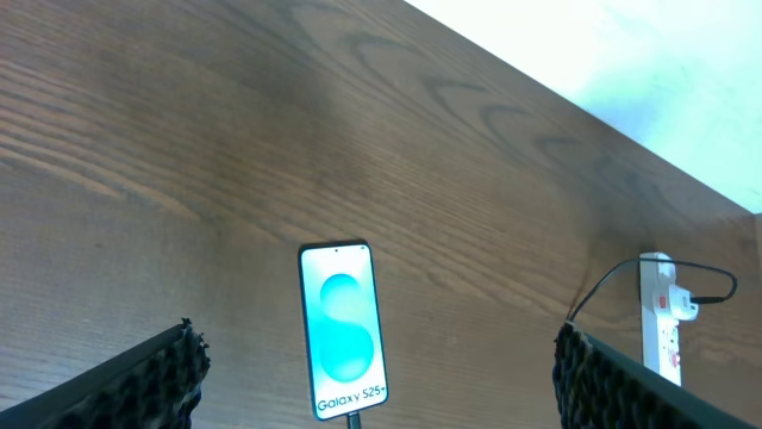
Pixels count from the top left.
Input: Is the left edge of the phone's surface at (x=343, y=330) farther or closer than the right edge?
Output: closer
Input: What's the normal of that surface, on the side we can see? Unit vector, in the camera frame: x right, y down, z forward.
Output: (0.43, -0.19, -0.88)
